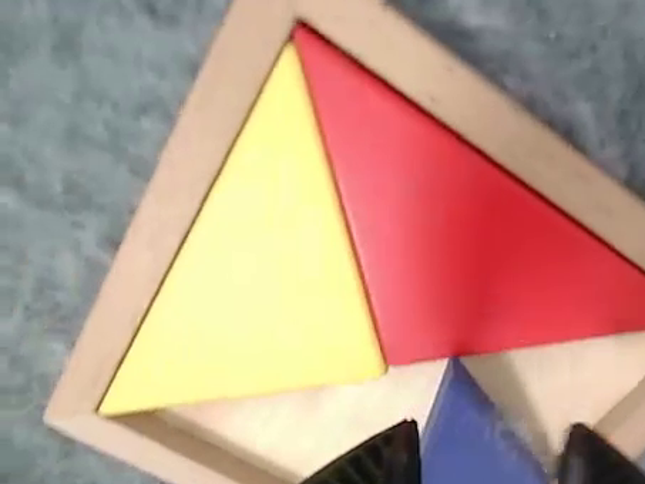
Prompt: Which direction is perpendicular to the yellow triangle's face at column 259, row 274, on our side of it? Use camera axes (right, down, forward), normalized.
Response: [-0.20, 0.35, -0.91]

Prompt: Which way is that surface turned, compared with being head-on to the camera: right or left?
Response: Left.

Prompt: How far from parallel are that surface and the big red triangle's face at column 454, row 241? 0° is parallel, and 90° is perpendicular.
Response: 2°.

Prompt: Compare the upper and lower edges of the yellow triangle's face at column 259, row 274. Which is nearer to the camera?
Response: Upper.

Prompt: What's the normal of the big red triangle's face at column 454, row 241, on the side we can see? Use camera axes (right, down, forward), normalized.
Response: [-0.21, 0.38, -0.90]

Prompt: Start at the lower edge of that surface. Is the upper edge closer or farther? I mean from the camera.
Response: Closer.

